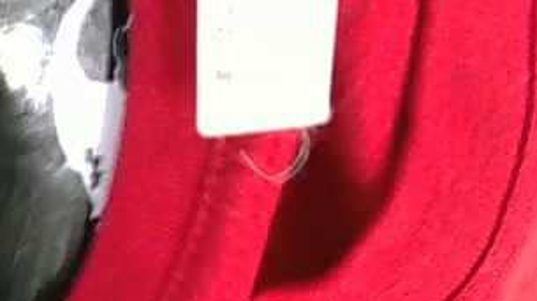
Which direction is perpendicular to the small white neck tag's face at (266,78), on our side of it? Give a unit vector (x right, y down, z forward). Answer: x=0.39, y=0.19, z=-0.90
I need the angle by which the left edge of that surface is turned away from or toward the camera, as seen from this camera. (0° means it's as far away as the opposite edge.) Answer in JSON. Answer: {"direction": "toward", "degrees": 23}
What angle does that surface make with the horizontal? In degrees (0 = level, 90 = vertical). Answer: 8°.
